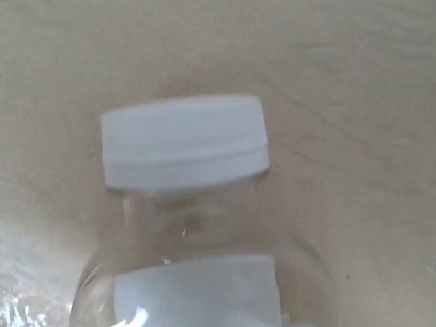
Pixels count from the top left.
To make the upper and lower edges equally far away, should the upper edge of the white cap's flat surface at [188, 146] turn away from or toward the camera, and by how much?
turn it 5° away from the camera
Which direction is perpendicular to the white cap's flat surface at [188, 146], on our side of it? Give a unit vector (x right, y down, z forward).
x=0.07, y=0.13, z=-0.99
